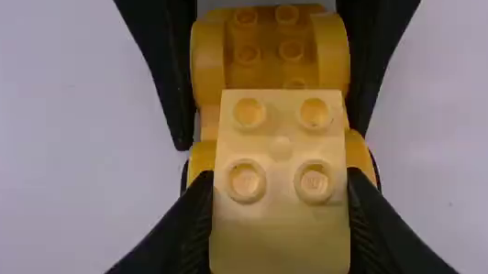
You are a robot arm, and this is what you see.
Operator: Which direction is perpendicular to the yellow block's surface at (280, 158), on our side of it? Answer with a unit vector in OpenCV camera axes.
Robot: [-0.08, -0.25, -0.96]
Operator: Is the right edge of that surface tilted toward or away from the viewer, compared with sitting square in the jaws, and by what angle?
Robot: 2° away
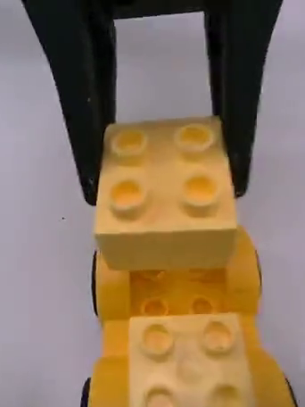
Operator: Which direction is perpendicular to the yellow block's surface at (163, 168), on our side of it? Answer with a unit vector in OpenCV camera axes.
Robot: [-0.06, -0.55, -0.84]
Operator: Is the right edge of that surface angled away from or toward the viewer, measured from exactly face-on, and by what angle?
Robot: 3° toward
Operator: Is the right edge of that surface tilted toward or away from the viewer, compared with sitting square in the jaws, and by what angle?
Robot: 4° toward
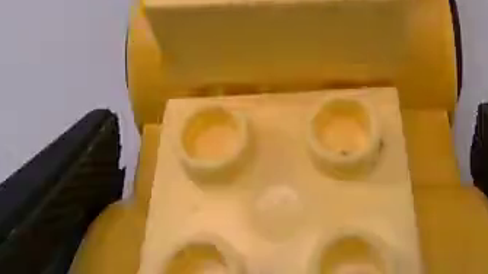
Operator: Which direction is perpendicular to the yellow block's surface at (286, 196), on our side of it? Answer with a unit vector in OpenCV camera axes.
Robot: [-0.13, -0.41, -0.90]
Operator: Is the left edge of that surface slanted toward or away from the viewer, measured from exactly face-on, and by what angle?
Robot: 4° away
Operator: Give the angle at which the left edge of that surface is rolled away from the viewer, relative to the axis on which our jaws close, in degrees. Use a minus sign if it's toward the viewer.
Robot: 2
